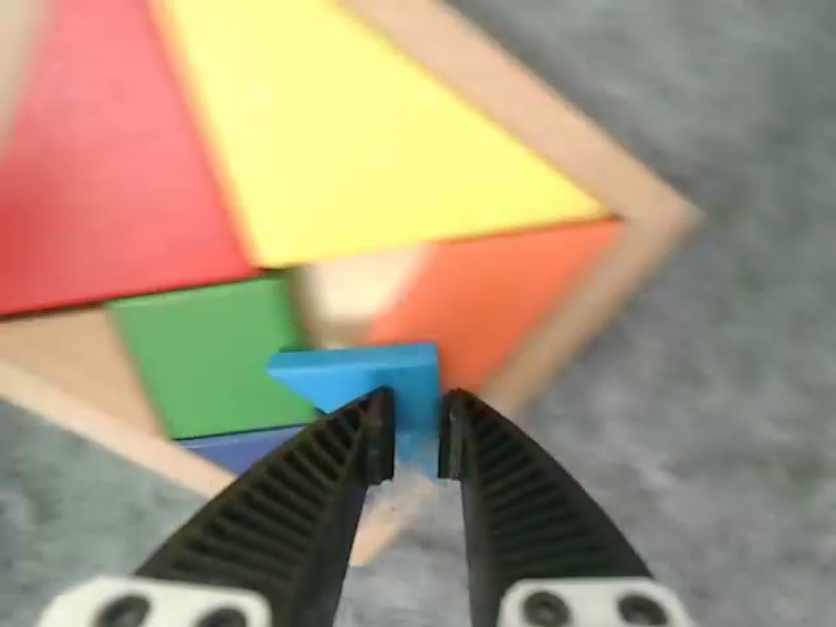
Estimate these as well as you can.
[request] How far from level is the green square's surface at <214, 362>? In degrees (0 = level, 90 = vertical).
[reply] 2 deg
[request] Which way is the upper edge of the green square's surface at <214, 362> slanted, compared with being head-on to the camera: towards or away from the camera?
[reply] Towards
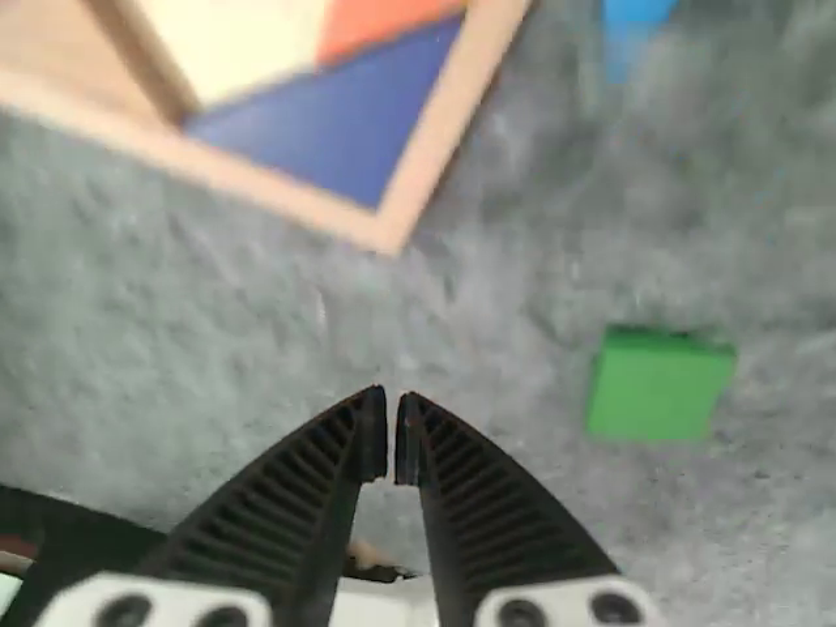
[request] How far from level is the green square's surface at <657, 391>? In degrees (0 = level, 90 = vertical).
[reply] 1 deg
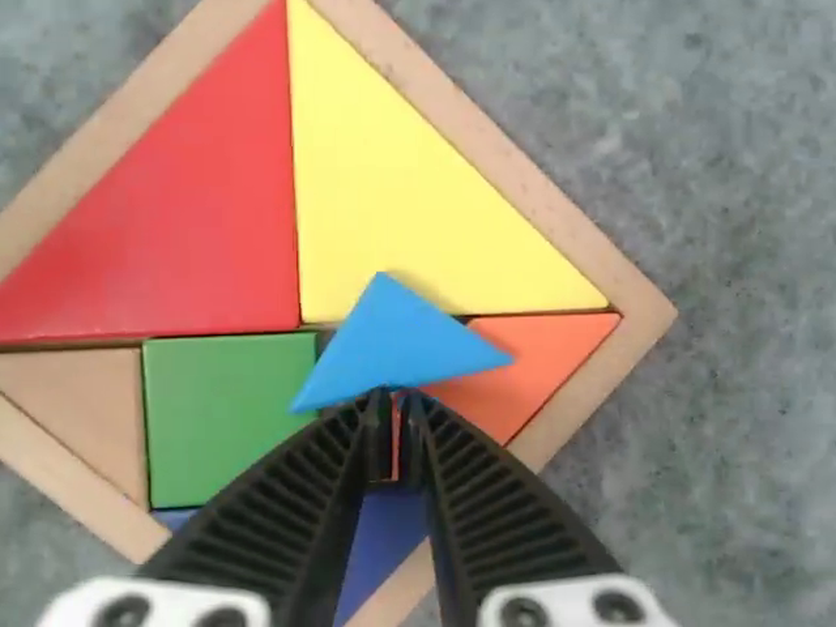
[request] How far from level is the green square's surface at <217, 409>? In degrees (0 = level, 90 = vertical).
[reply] 0 deg
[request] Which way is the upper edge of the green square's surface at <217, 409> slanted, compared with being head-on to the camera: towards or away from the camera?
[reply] Towards
